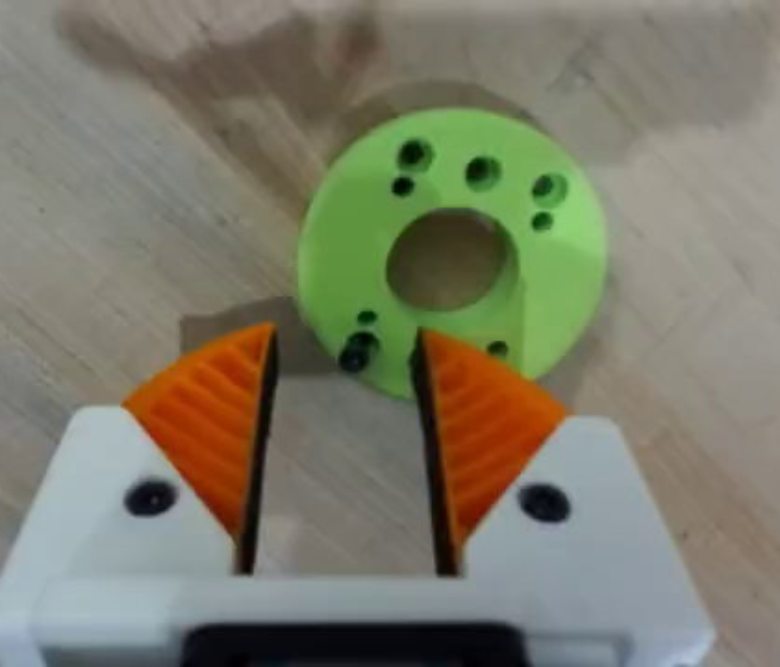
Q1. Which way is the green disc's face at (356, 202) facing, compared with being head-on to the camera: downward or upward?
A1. Down

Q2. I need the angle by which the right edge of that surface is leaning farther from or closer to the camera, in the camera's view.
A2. Farther by 5 deg

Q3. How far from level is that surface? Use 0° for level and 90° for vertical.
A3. 2 deg

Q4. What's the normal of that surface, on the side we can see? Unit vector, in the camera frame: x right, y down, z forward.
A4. [0.13, 0.37, -0.92]

